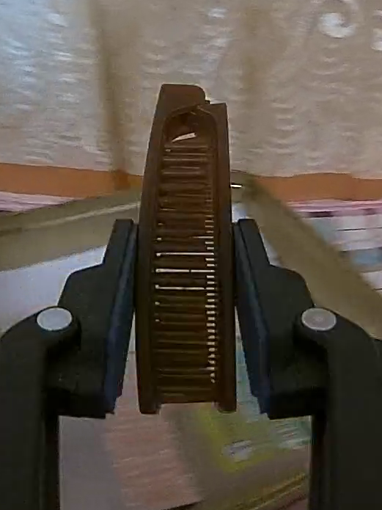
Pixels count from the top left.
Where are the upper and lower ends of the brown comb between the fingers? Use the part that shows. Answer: (188, 84) and (184, 413)
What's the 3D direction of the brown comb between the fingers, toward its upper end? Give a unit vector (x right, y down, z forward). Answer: [0.00, -0.93, 0.38]
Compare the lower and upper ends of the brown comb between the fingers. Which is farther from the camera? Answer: the upper end
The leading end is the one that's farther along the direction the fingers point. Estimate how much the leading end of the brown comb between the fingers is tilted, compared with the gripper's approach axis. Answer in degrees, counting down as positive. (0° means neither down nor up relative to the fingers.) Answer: -36
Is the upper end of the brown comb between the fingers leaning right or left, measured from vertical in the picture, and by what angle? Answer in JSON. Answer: {"direction": "right", "degrees": 1}
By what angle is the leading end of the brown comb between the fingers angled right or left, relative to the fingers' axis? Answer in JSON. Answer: {"direction": "right", "degrees": 1}
